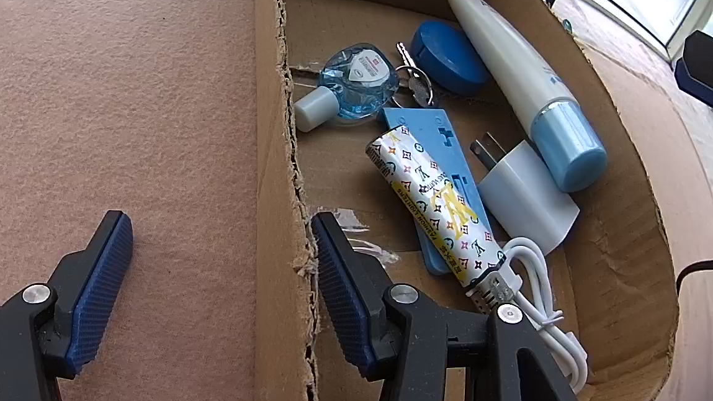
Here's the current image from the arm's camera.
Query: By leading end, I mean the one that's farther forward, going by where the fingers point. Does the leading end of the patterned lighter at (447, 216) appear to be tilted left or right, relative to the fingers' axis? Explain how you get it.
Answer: Ends: upper (384, 131); lower (504, 305)
Axis, lower to upper (right, down, forward): (-0.56, -0.81, 0.19)
Fingers: (-0.34, -0.46, 0.82)
Result: left
